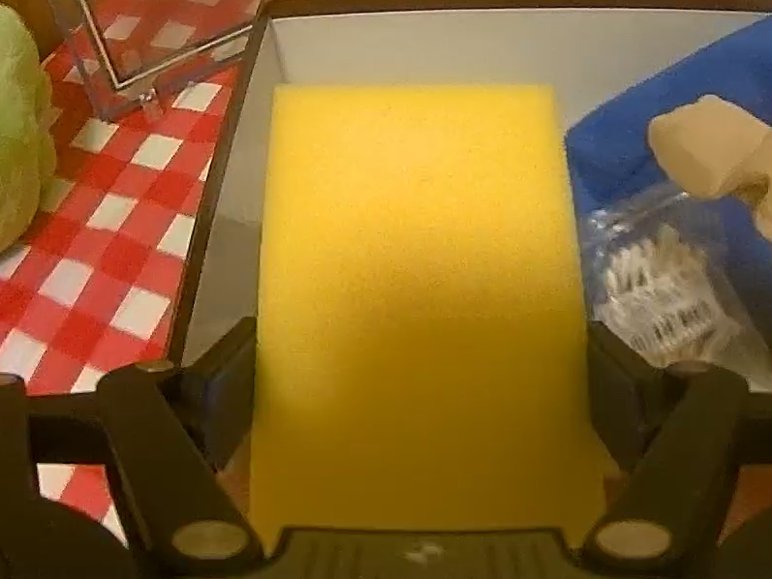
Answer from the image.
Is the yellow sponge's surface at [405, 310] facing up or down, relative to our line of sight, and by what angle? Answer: up by 16 deg
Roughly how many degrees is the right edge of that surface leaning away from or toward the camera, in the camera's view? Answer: away by 2 deg
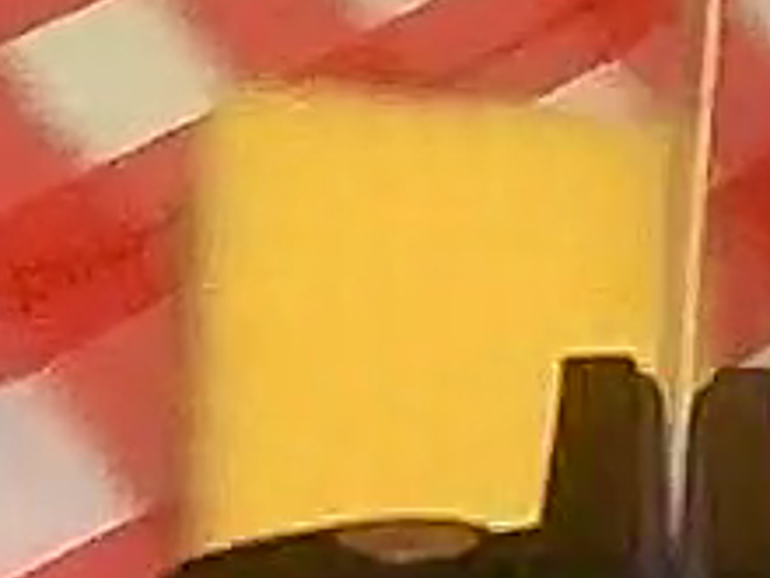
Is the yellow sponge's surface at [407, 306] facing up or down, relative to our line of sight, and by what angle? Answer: up by 33 deg
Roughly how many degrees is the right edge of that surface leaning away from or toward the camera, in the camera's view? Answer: away by 10 deg
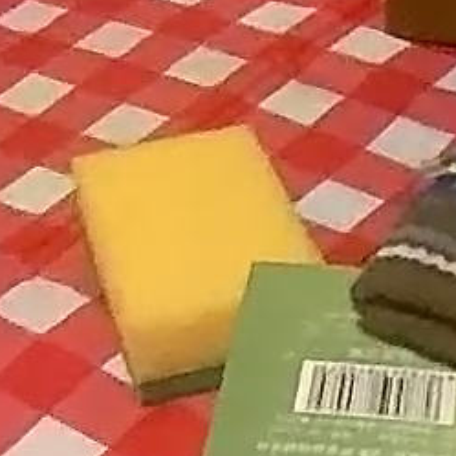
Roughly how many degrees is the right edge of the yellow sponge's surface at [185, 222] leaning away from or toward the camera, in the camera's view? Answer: toward by 6 deg
